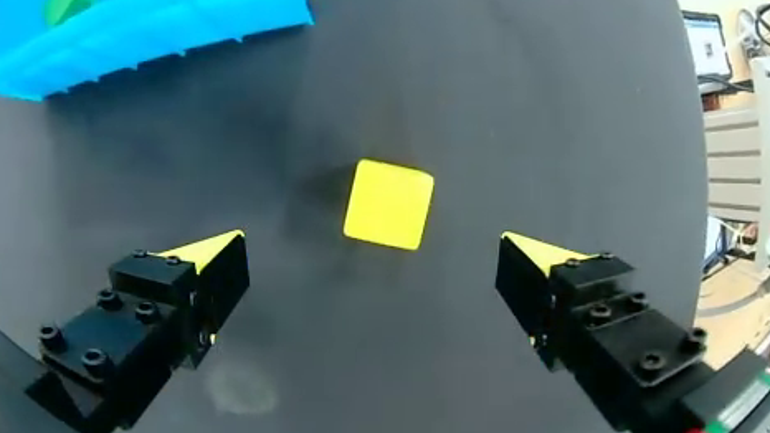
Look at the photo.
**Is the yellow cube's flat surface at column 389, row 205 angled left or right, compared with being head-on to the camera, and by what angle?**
right by 2 degrees

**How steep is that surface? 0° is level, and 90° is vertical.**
0 degrees

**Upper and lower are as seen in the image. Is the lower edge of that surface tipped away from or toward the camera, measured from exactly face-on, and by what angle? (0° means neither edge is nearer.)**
away from the camera by 8 degrees

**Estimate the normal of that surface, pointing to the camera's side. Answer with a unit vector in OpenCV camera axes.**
[0.03, 0.17, -0.98]

